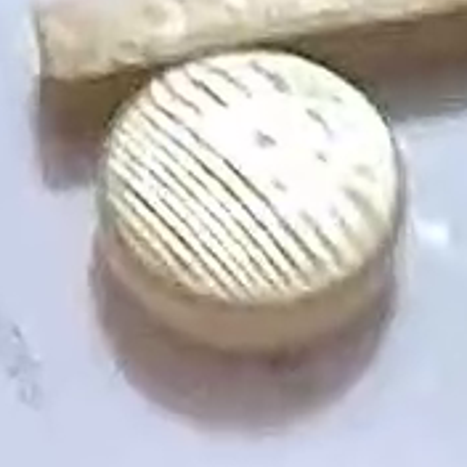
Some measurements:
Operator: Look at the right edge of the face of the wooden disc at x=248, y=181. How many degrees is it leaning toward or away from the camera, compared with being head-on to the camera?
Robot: 2 degrees away
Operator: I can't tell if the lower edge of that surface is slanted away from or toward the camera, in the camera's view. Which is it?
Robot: toward
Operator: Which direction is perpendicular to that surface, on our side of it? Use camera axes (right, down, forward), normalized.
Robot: [0.03, -0.47, -0.88]
